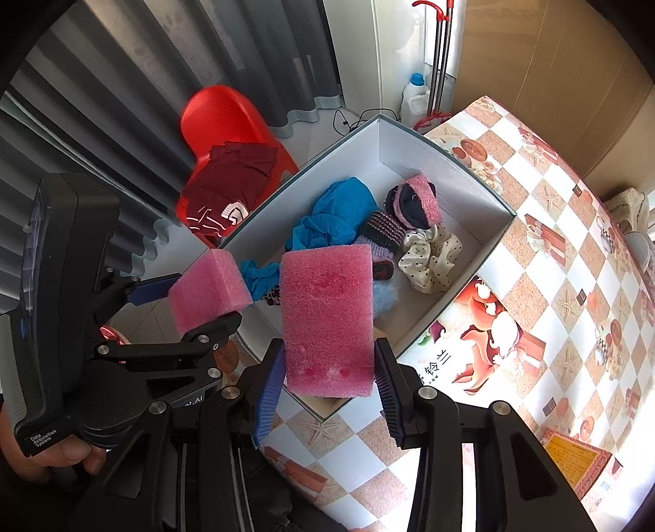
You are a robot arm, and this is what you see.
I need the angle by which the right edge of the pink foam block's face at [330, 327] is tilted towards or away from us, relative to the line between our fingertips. 11° towards
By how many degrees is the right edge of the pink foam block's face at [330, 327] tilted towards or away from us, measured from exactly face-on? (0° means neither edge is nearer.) 11° towards
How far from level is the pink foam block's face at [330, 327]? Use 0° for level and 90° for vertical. 8°
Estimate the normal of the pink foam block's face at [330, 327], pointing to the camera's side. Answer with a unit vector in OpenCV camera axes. x=-0.20, y=-0.14, z=-0.97
